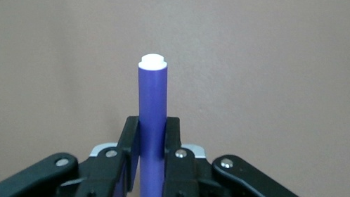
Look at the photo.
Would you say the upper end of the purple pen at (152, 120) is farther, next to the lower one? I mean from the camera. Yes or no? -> no
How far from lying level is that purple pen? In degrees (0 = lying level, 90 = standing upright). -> 29 deg
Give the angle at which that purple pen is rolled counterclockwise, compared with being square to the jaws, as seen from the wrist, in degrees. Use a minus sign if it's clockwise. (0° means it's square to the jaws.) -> -3
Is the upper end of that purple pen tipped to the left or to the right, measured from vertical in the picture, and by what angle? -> right by 1 deg
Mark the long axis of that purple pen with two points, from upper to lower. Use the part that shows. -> (153, 54) and (151, 196)
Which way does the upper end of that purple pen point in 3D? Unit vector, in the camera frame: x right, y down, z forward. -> [0.03, -0.91, -0.41]
